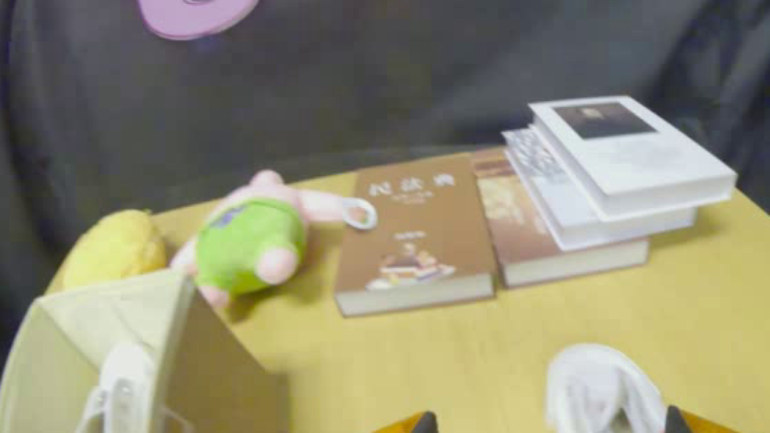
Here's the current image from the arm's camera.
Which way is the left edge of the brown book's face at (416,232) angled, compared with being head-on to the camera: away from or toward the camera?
away
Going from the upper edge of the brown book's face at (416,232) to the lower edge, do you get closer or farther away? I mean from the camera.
closer
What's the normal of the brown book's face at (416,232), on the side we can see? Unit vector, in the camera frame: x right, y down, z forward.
[-0.19, -0.81, -0.56]
